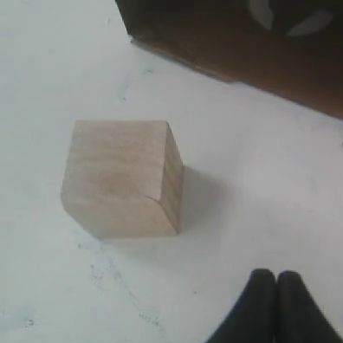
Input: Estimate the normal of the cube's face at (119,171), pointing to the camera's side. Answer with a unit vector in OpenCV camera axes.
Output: x=-0.16, y=-0.49, z=-0.86
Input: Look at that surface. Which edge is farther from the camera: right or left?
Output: Left.
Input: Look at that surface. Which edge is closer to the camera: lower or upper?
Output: Lower.
